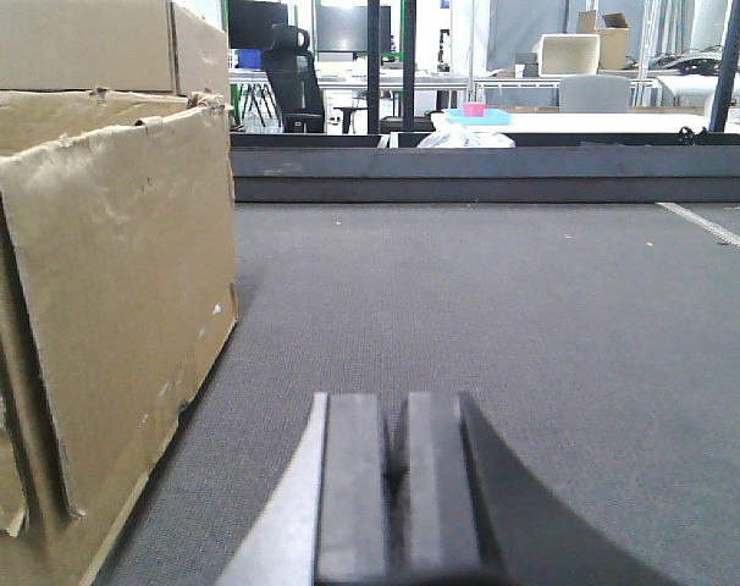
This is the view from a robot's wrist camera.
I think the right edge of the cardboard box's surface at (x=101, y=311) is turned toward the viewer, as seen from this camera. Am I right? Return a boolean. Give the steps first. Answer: Normal (right, down, forward): x=1.00, y=0.03, z=-0.01
Result: False
